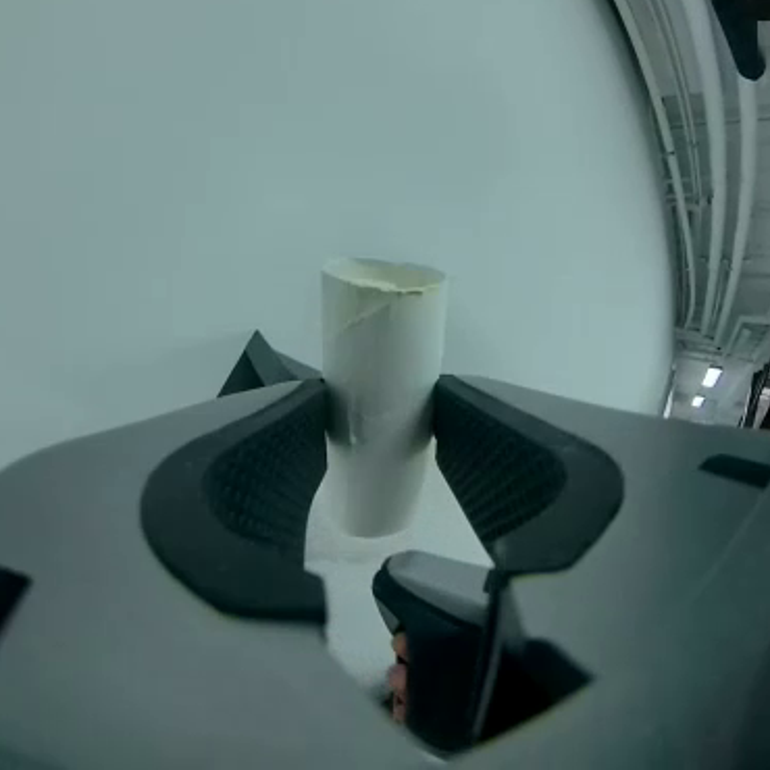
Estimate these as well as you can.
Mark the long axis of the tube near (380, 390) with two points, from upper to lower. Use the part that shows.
(379, 258) and (381, 537)
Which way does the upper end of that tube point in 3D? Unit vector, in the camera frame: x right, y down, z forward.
(0.00, -0.81, -0.58)
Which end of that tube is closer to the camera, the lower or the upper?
the upper end
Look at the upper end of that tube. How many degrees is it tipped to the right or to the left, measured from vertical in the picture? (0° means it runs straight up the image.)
0°
